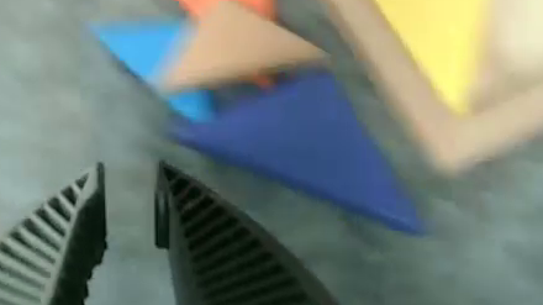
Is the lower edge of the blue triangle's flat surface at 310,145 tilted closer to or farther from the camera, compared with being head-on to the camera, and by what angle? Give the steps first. Normal (right, down, forward): x=0.07, y=-0.20, z=-0.98
Result: closer to the camera by 13°
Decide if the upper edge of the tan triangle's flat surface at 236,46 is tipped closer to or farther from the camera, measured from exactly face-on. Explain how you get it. Normal (right, down, forward): x=0.06, y=-0.14, z=-0.99
Result: farther from the camera
